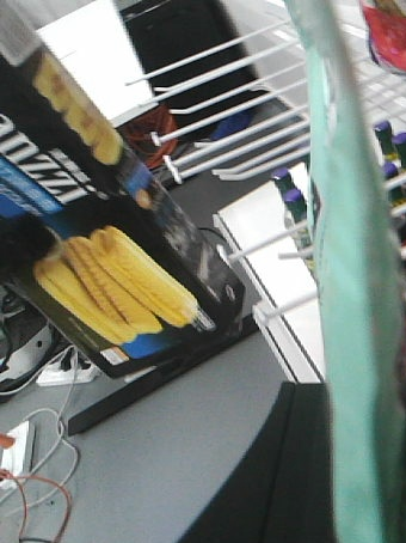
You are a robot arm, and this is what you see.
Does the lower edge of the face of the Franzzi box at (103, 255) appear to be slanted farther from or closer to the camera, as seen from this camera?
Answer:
Farther
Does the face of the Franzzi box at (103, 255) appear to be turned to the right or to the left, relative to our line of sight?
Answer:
Left
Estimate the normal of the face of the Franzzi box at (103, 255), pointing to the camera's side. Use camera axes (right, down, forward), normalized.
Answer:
[-0.18, 0.57, -0.80]
